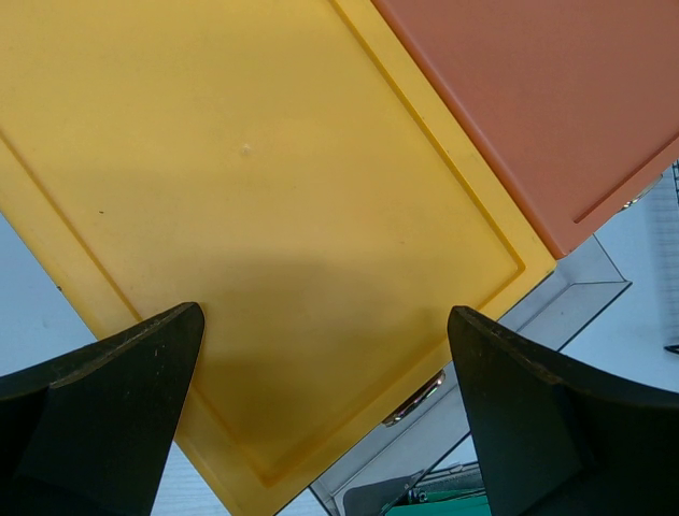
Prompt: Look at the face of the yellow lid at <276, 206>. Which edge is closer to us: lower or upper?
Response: Lower.

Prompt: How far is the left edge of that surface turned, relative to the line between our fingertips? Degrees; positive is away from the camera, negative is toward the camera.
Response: -11

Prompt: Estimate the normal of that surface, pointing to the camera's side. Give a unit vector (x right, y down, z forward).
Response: [0.18, -0.14, -0.97]

